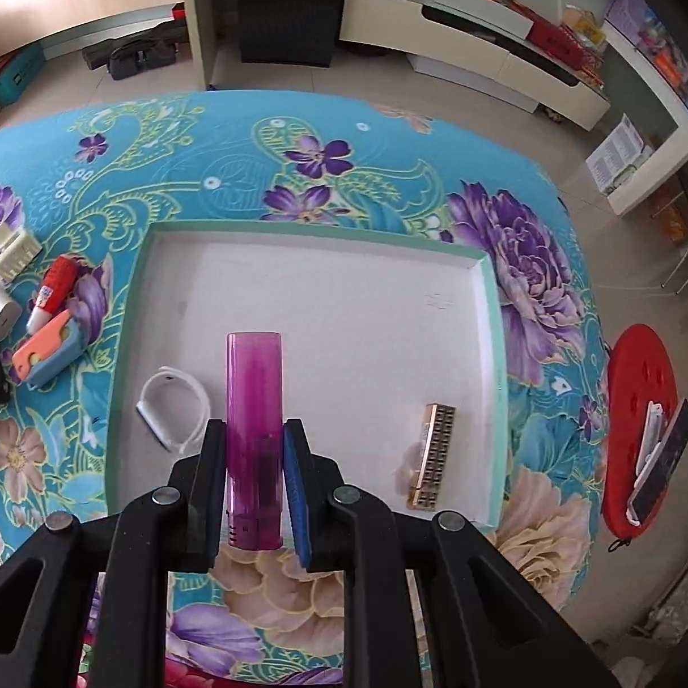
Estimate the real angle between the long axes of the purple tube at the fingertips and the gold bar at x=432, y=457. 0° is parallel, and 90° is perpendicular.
16°

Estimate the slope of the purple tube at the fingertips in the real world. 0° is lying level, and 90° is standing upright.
6°

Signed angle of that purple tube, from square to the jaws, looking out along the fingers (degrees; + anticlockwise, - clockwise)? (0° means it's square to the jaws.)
1

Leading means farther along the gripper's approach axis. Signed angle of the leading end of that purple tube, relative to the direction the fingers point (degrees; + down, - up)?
-67

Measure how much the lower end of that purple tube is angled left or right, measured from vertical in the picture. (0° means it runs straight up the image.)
1° right

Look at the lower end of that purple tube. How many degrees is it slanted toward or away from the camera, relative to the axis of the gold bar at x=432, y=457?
7° away from the camera

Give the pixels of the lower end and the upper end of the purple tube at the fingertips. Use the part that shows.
x=256, y=551 and x=252, y=332

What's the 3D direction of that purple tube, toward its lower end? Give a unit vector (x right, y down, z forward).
(0.05, 0.99, -0.12)

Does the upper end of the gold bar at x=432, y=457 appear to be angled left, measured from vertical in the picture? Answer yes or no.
No

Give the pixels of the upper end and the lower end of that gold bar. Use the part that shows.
x=441, y=404 and x=421, y=510

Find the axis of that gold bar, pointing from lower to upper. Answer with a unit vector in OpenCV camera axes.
(0.16, -0.94, 0.29)

